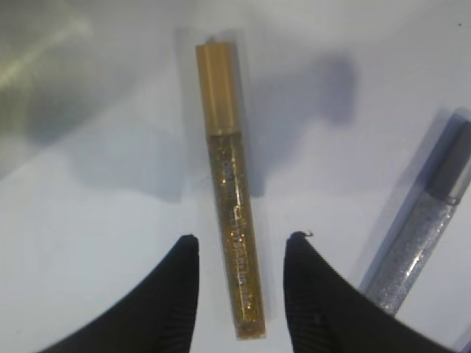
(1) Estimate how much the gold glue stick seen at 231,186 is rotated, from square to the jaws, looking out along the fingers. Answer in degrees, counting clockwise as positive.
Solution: -8
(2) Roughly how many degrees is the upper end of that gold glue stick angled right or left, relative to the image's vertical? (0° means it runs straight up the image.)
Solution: left by 8°
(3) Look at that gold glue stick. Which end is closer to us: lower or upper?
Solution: the upper end
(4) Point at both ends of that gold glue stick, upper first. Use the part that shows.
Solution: 211,43 and 253,339
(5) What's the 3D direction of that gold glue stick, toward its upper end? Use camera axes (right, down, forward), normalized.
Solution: [-0.13, -0.94, -0.30]
